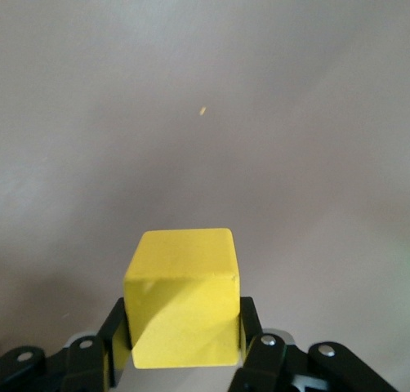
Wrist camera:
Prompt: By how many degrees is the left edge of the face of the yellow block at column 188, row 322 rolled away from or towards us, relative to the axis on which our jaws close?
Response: away by 3°

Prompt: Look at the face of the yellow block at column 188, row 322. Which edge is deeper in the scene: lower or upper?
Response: lower

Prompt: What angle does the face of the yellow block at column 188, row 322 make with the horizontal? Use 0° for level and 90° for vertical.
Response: 14°

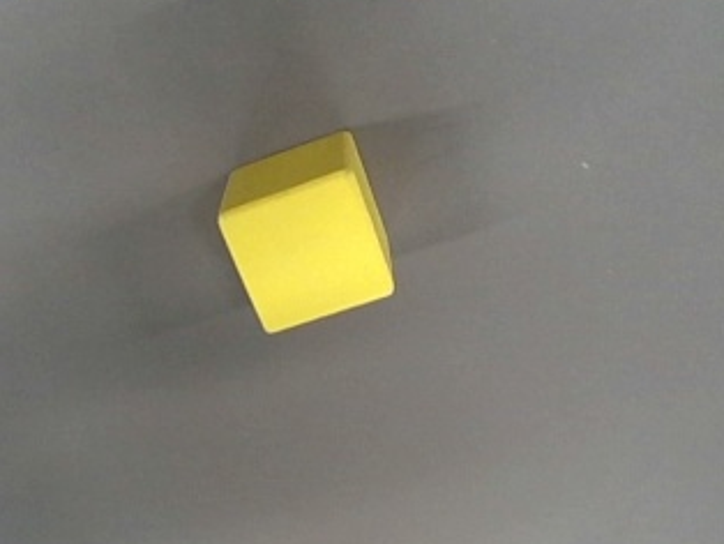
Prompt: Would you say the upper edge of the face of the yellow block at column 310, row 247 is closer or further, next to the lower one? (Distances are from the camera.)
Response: closer

